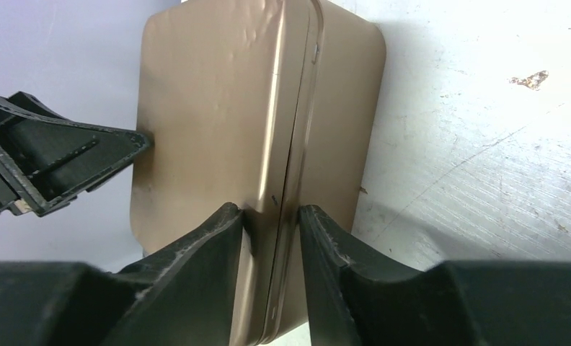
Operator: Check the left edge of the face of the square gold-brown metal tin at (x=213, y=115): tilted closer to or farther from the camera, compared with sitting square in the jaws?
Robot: farther
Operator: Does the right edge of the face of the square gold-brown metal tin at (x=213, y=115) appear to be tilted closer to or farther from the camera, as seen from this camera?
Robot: closer
